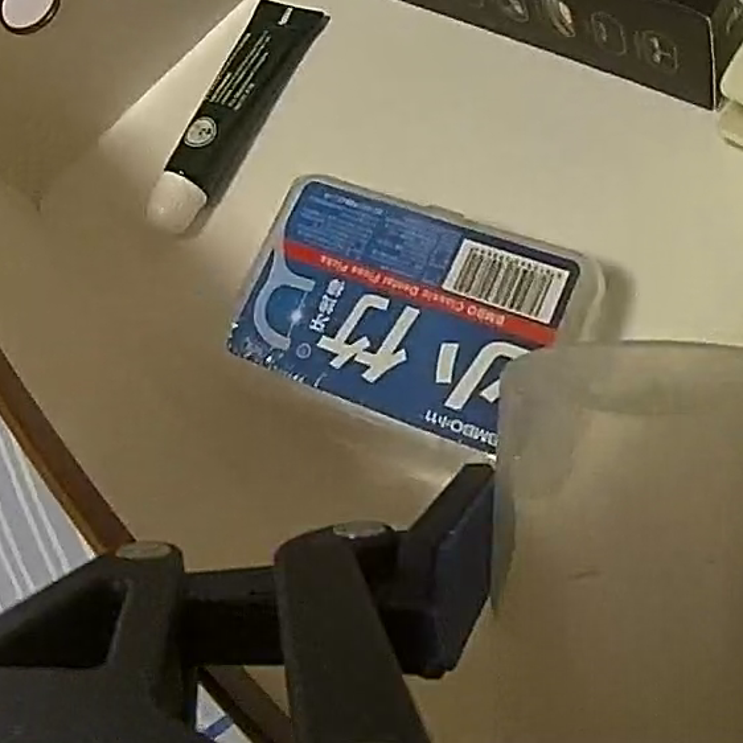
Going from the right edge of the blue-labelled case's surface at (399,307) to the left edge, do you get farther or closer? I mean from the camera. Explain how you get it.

Normal (right, down, forward): x=-0.30, y=-0.30, z=-0.91
Result: Farther

